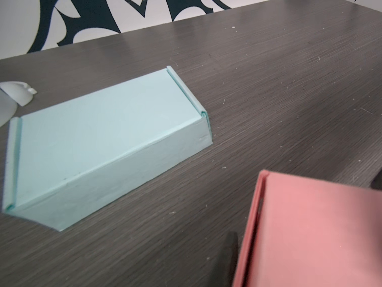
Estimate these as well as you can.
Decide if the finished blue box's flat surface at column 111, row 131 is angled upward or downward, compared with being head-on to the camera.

Upward.

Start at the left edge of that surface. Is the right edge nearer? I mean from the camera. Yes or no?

Yes.

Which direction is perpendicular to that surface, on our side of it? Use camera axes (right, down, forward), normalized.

x=-0.23, y=-0.61, z=-0.75

